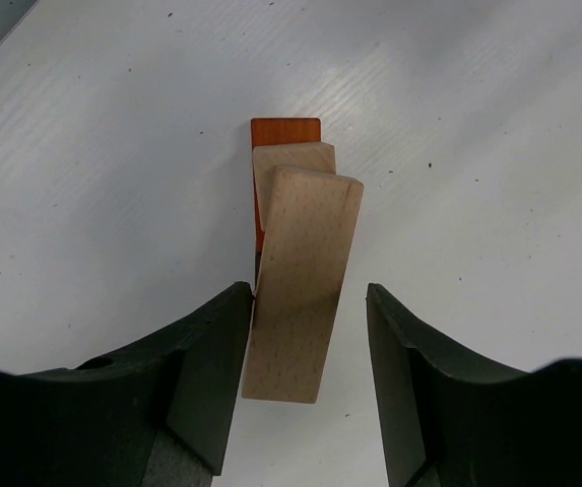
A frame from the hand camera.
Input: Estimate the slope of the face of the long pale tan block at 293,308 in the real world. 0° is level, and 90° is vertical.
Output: 4°.
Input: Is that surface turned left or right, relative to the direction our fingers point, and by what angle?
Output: 5° right.
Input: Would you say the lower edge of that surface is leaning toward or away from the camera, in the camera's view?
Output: Away.
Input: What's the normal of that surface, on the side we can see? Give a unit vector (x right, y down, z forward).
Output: (-0.01, 0.32, -0.95)
